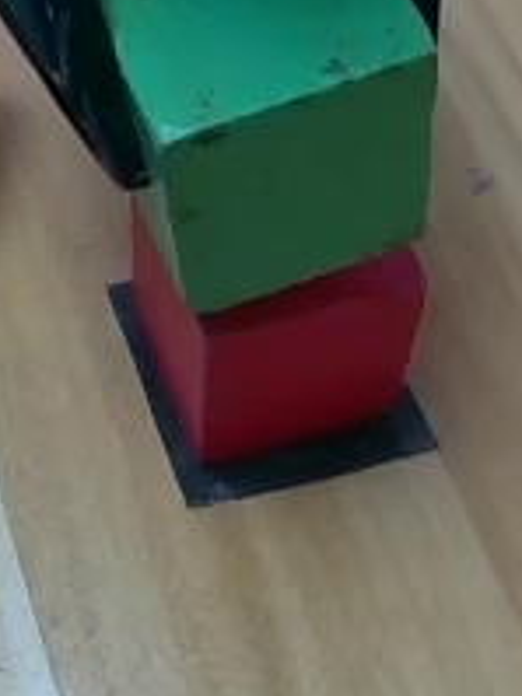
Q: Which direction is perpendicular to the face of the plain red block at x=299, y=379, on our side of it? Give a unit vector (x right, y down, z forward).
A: [0.34, 0.76, -0.55]
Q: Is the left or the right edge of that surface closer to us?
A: Left.
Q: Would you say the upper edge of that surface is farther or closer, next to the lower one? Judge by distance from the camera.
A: Closer.
